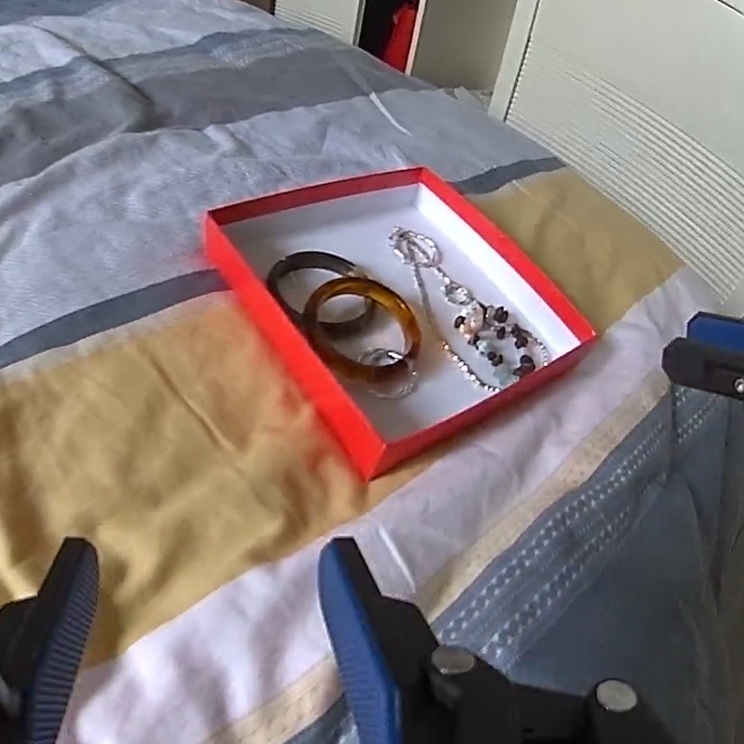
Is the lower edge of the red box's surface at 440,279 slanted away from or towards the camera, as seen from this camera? Towards the camera
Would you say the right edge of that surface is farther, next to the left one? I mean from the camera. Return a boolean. True
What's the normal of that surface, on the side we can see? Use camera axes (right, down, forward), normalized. [0.27, -0.61, -0.75]
